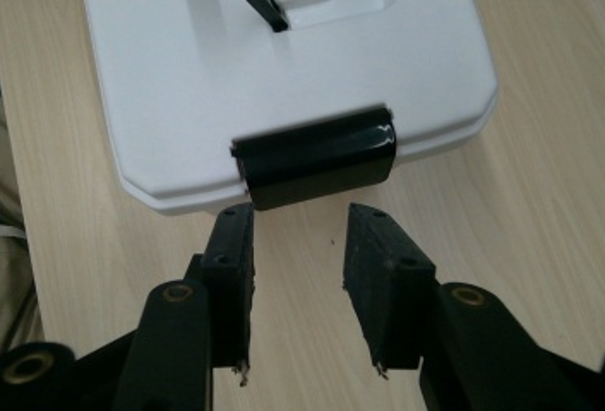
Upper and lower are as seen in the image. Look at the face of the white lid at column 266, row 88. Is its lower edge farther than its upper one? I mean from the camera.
no
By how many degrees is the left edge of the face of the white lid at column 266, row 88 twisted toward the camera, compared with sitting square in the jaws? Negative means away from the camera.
-1
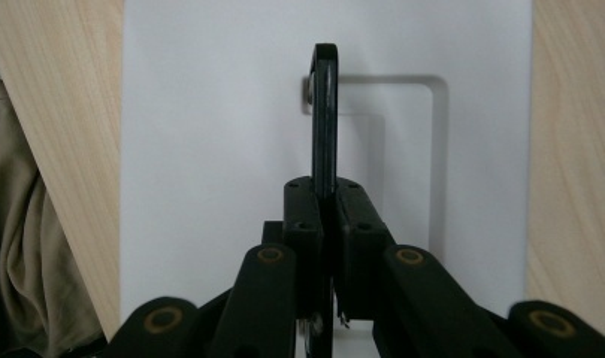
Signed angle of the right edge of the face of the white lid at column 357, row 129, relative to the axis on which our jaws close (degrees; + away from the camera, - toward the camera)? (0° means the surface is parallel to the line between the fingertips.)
-5
